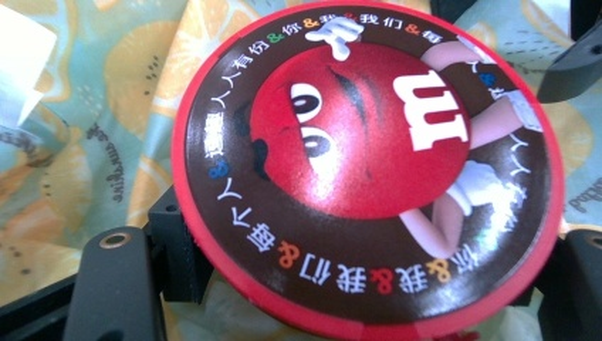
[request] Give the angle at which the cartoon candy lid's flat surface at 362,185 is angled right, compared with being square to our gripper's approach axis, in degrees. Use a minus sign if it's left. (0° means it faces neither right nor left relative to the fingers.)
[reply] 2
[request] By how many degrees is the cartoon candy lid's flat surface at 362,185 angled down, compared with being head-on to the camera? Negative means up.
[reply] -23
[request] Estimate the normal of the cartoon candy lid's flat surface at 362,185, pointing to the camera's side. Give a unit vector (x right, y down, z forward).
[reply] x=0.02, y=-0.42, z=-0.91
